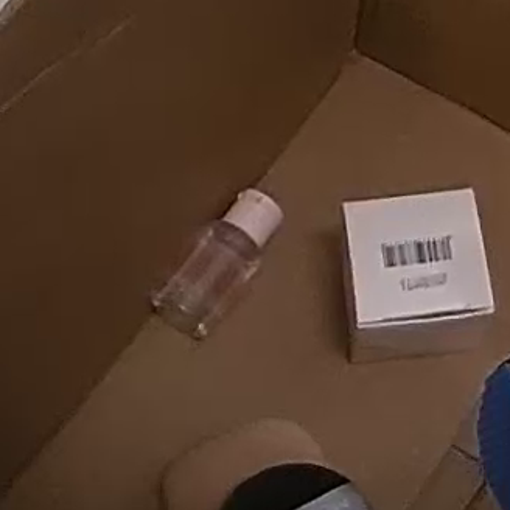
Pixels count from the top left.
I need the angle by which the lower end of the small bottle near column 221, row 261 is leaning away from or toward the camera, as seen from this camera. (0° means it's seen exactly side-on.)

10° toward

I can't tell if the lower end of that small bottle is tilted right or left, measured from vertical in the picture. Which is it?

left

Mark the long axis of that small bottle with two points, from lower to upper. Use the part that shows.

column 173, row 327 and column 268, row 196

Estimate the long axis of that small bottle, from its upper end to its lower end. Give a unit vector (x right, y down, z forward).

[-0.57, 0.80, -0.19]

